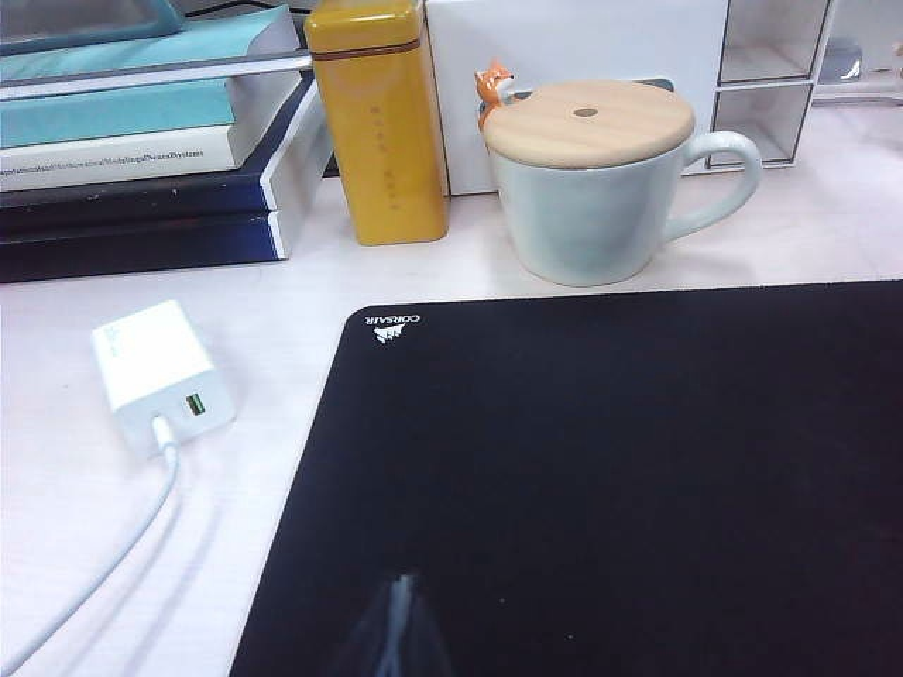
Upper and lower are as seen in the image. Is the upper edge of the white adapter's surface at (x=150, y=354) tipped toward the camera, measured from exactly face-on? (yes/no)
No
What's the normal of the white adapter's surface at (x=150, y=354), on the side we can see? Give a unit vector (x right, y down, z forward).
[-0.10, -0.77, -0.63]
